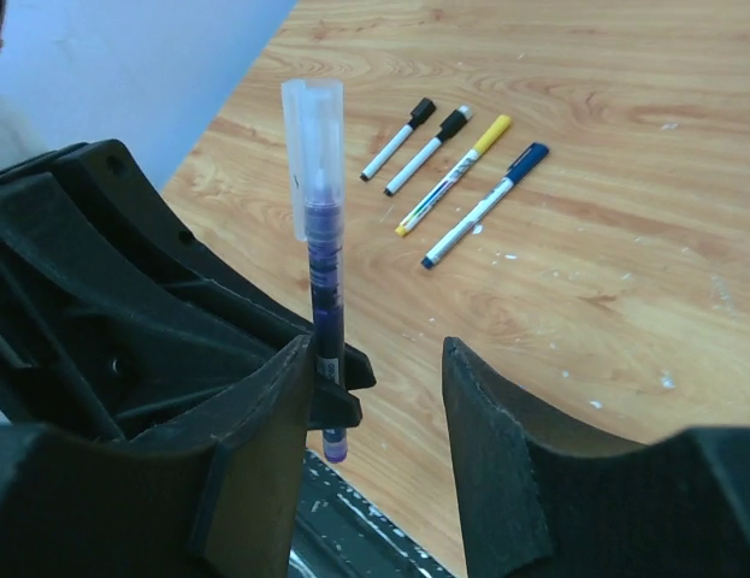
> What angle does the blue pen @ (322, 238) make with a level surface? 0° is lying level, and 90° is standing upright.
52°
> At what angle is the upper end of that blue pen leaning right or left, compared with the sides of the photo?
left by 5°
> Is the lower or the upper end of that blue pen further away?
the lower end
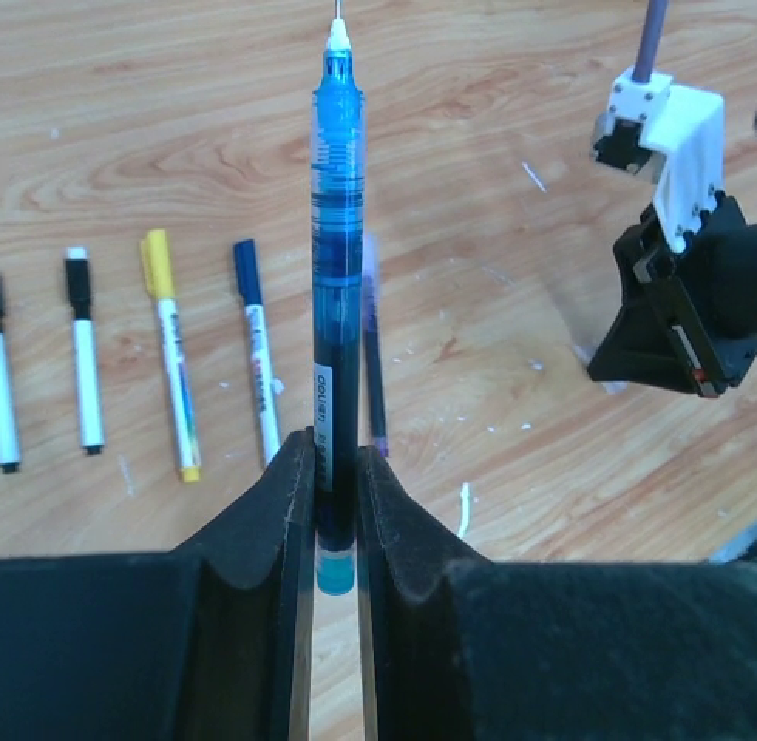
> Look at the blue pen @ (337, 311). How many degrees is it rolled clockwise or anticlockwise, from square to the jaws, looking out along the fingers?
0°
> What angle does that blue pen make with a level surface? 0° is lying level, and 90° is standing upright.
34°
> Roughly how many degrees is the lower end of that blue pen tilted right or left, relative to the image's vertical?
left by 1°
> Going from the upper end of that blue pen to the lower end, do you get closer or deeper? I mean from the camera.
deeper
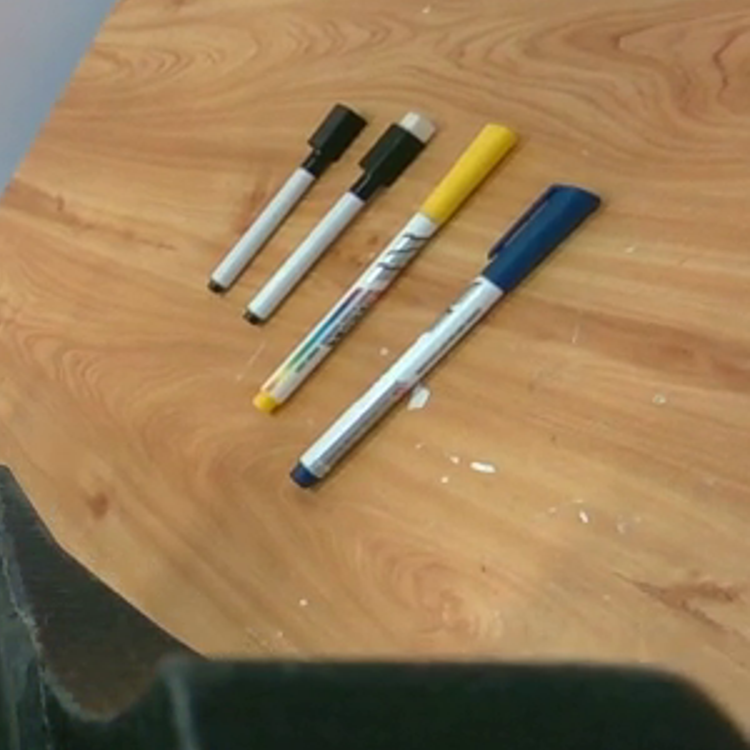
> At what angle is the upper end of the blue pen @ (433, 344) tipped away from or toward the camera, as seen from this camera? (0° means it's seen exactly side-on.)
toward the camera by 2°
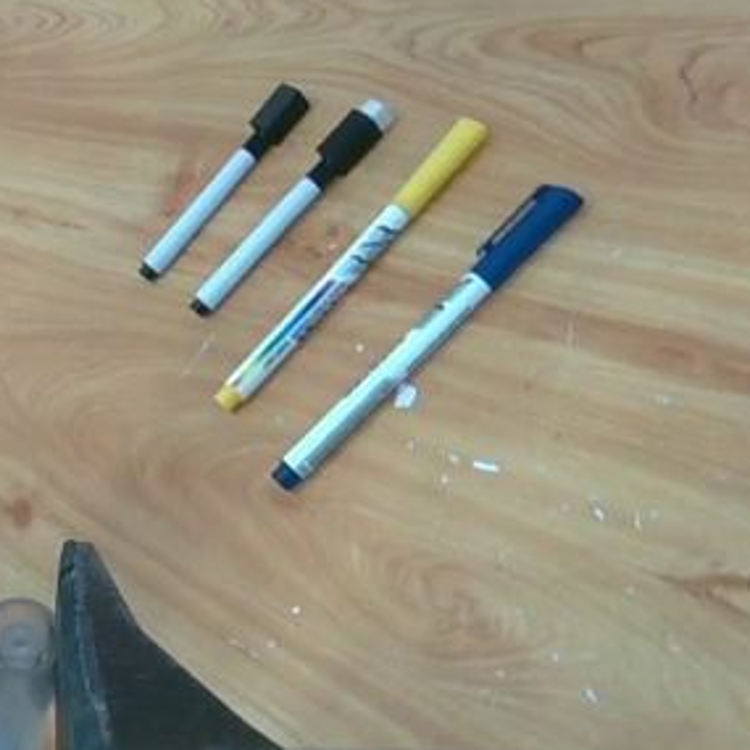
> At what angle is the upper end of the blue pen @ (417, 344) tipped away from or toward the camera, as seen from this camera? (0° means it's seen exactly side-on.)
away from the camera by 8°
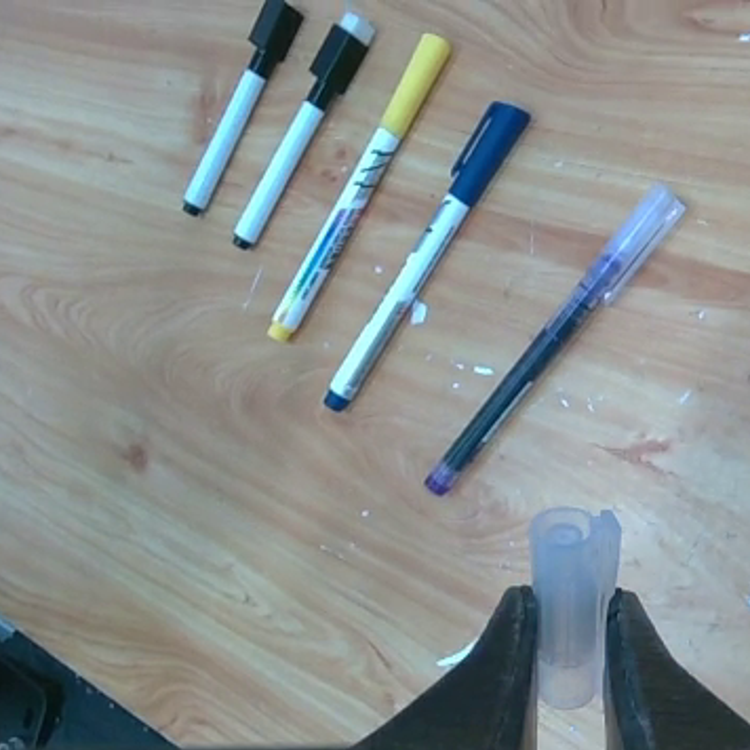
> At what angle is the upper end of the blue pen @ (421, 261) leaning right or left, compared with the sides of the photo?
right by 31°
